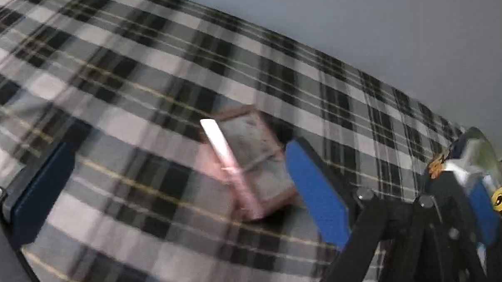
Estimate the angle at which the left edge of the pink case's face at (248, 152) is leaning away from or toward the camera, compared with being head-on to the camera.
24° toward
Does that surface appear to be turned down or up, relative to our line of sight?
up
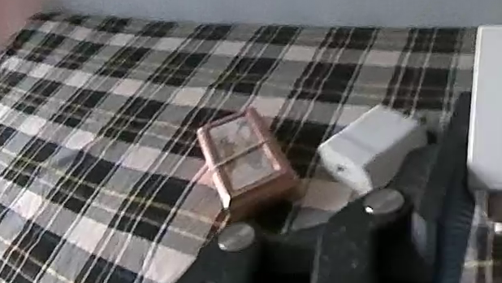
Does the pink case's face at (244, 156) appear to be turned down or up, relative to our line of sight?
up
